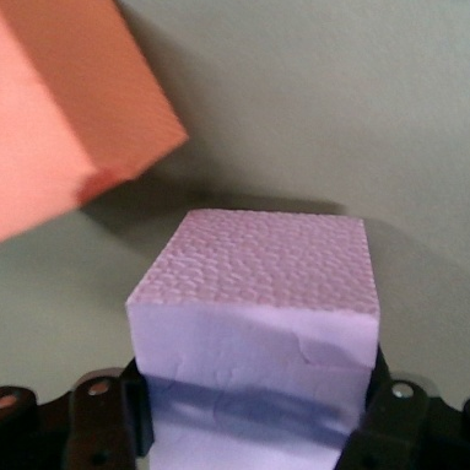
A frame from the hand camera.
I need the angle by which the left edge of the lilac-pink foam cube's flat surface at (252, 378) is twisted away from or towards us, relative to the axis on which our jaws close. 2 degrees away from us
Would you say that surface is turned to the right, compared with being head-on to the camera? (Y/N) N
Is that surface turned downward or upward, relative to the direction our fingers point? downward
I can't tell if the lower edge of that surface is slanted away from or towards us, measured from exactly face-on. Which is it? away from us
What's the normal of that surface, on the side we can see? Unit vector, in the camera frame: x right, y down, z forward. (-0.15, 0.47, -0.87)
